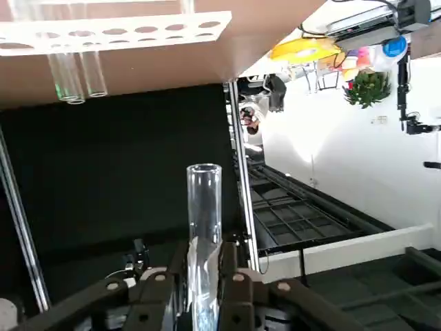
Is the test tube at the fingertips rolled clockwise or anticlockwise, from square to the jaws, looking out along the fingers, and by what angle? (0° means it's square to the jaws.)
2° clockwise.
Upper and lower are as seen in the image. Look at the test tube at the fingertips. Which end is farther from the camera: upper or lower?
Lower.
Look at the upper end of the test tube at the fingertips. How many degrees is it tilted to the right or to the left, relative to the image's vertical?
1° right.
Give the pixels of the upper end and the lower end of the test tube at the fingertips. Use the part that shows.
(206, 163) and (203, 330)
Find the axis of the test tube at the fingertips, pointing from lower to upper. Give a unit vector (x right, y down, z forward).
[0.02, -1.00, -0.08]
